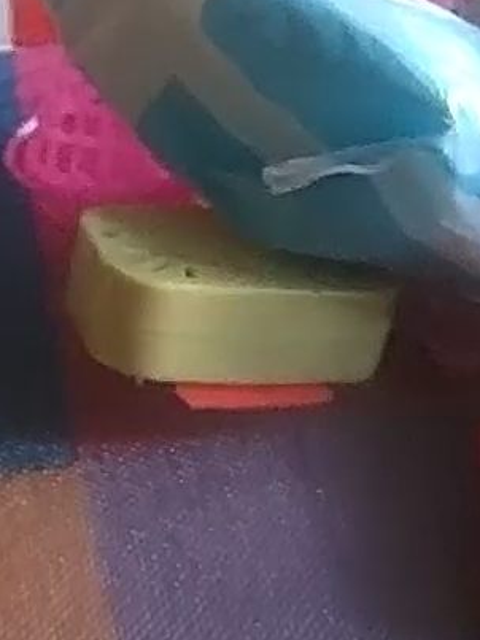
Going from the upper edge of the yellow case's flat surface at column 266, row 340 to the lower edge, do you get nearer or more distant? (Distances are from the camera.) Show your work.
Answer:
Normal (right, down, forward): [0.35, 0.45, -0.82]
Result: More distant.
